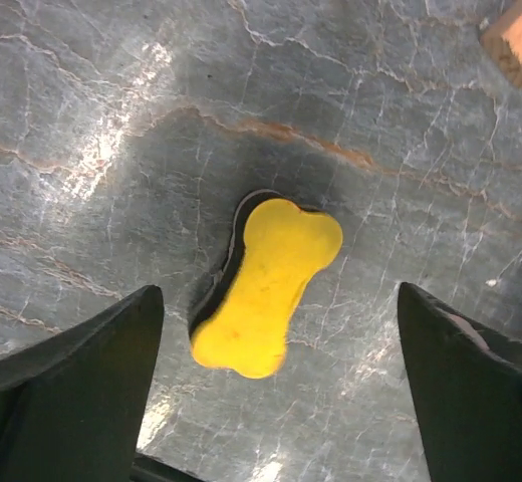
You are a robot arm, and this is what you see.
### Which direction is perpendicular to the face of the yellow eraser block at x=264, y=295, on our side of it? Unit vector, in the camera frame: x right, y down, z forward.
(0.07, 0.33, -0.94)

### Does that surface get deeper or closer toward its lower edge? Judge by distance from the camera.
deeper

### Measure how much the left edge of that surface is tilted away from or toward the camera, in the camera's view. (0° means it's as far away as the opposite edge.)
toward by 5°

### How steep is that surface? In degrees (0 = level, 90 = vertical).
1°

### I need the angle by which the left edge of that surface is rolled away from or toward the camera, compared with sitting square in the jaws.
toward by 7°

